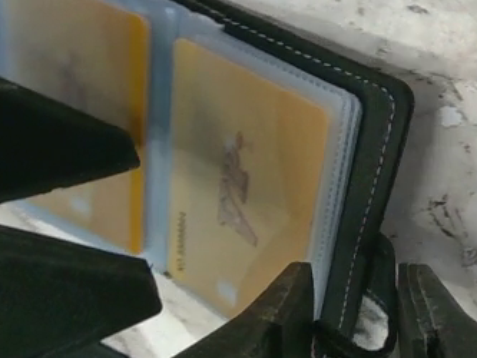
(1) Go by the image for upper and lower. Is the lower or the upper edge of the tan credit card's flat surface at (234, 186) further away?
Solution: Lower
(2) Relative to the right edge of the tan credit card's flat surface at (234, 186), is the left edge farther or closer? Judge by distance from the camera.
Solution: Farther
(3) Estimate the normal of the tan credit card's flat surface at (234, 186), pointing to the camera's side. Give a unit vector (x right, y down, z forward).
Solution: [-0.60, 0.38, -0.71]
